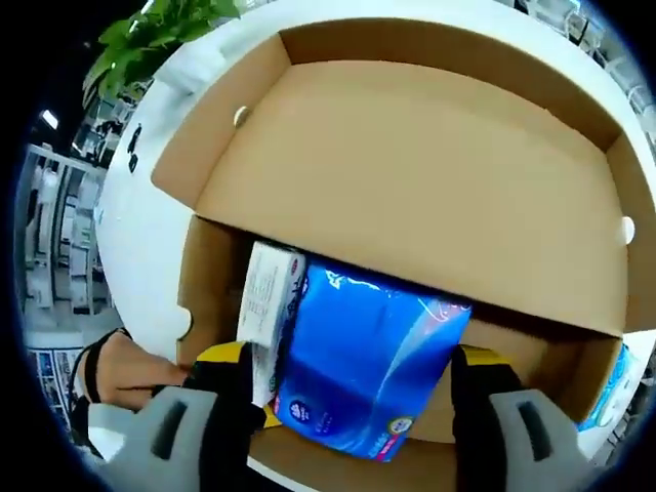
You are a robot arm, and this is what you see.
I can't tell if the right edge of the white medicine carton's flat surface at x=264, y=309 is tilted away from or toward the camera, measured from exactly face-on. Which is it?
toward
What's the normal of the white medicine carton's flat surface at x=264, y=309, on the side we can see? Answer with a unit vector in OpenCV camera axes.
(-0.33, -0.12, -0.94)
